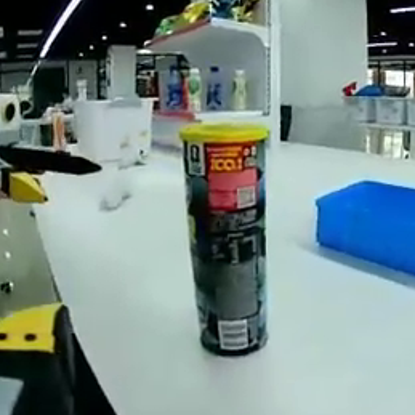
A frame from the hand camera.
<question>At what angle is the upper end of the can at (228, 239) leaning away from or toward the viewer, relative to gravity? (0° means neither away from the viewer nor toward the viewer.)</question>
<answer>0°</answer>
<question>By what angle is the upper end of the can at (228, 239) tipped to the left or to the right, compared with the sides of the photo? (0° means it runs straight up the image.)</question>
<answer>to the left by 2°</answer>
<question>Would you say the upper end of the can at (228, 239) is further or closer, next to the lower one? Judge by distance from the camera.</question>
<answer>closer</answer>
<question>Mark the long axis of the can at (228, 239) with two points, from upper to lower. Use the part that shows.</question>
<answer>(226, 123) and (233, 355)</answer>
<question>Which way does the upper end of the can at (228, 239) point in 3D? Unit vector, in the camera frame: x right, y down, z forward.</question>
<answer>x=-0.03, y=-0.94, z=-0.33</answer>
